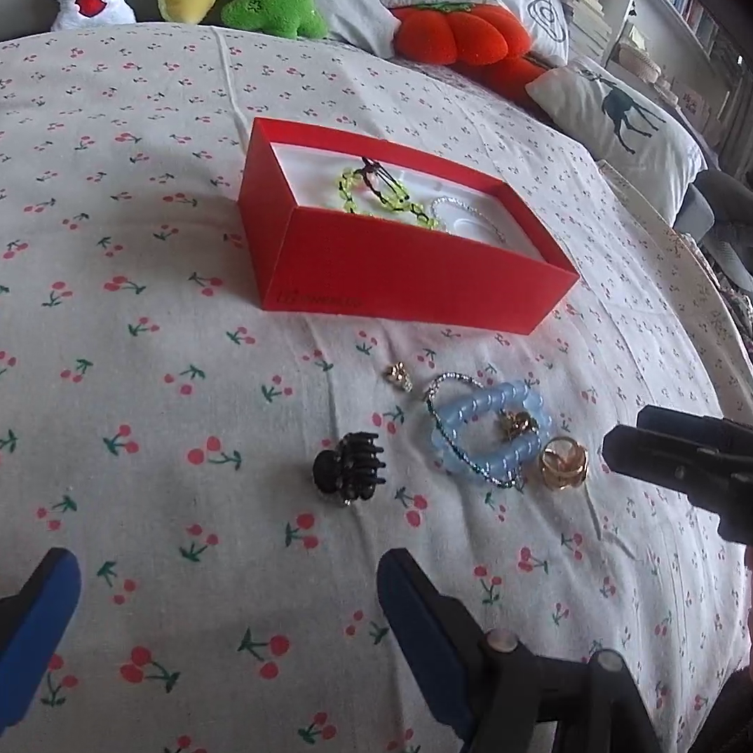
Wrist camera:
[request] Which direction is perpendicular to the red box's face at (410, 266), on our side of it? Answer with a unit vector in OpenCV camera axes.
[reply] [0.28, 0.81, -0.51]
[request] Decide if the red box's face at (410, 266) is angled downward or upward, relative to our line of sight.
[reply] Down
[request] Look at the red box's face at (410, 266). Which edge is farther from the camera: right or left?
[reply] The right edge
